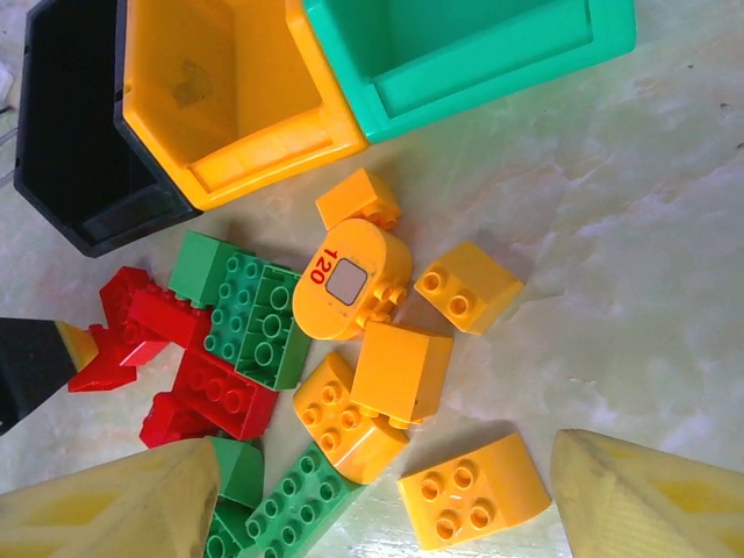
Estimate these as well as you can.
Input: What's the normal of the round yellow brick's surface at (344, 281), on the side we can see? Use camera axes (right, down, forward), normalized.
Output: [-0.47, -0.15, -0.87]
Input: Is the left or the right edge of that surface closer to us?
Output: right
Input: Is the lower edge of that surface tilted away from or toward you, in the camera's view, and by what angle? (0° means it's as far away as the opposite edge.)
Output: 10° toward
